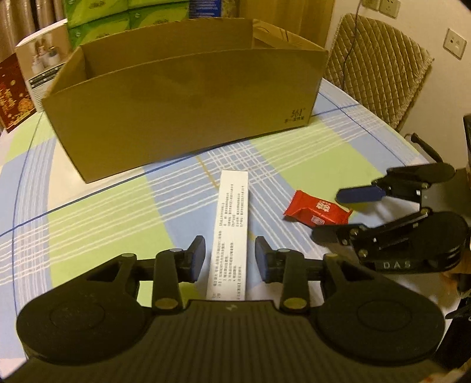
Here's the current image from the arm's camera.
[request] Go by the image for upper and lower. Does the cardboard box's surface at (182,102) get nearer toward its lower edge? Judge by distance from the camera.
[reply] No.
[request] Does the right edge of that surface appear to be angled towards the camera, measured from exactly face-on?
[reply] No.
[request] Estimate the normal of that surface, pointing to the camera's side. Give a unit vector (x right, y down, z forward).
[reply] x=0.40, y=0.77, z=-0.50
